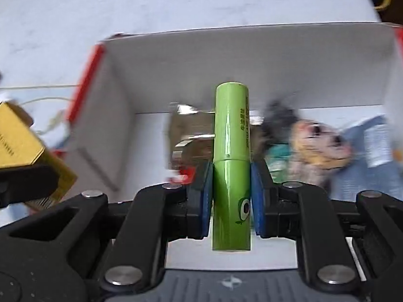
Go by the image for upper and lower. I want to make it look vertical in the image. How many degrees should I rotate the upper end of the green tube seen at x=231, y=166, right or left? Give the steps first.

Ends: upper x=231, y=82; lower x=231, y=250
Result: 0°

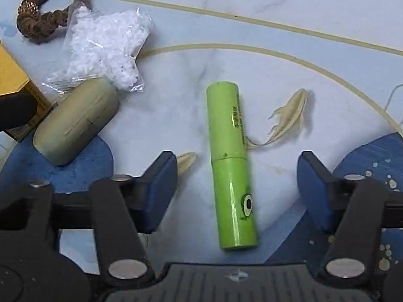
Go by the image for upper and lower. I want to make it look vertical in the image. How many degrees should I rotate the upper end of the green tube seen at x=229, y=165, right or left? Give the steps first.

Ends: upper x=222, y=81; lower x=237, y=249
Result: turn it 5° right

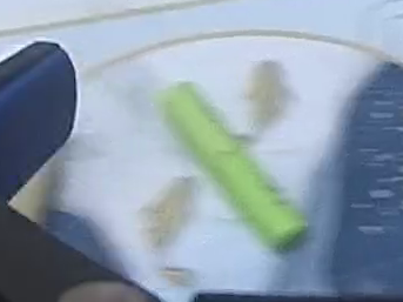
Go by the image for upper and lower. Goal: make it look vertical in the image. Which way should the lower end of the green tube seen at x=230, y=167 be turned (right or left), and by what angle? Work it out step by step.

Ends: lower x=294, y=245; upper x=168, y=87
Result: turn it 38° left

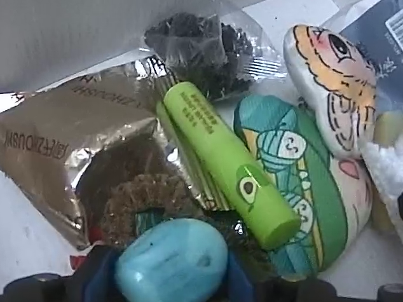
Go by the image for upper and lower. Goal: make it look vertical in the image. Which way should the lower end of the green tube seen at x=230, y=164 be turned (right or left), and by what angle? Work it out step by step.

Ends: lower x=288, y=241; upper x=171, y=87
Result: turn it 37° left

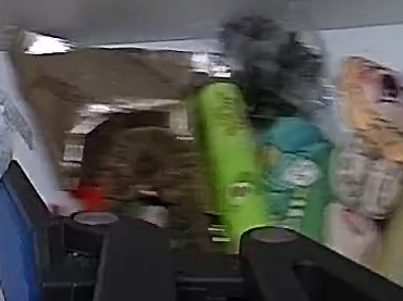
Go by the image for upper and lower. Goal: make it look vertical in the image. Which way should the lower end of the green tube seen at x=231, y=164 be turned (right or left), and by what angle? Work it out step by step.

Ends: lower x=246, y=246; upper x=214, y=82
Result: turn it 11° left

